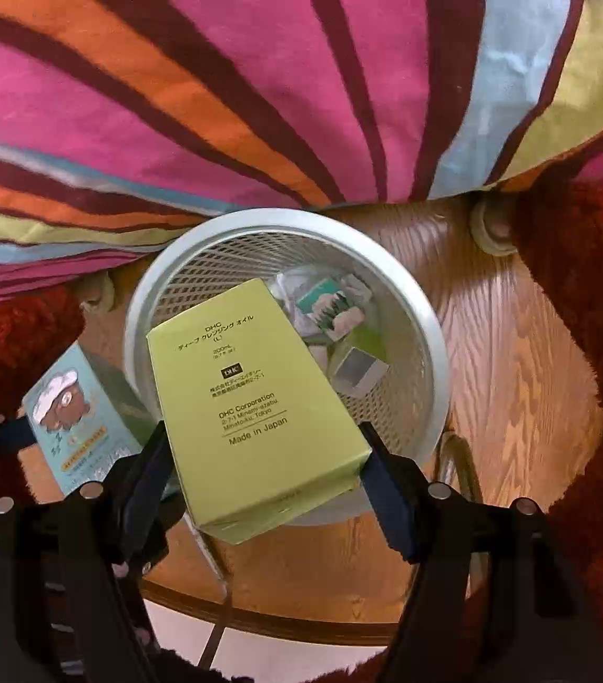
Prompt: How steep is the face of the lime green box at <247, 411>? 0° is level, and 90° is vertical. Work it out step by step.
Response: Normal (right, down, forward): (-0.12, -0.61, -0.78)
Up: (-0.20, 0.25, -0.95)
Result: 52°.

